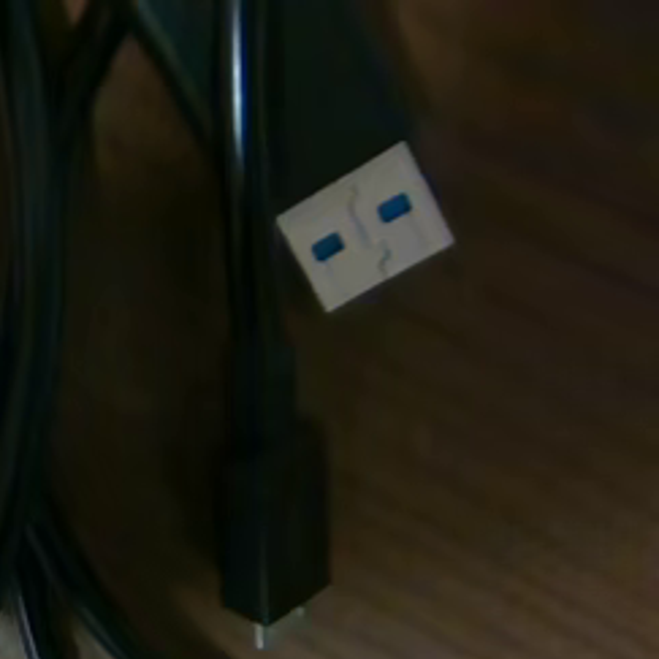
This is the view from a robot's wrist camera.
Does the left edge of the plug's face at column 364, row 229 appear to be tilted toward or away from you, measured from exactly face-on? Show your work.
Normal (right, down, forward): x=0.32, y=0.20, z=-0.93
Result: toward me

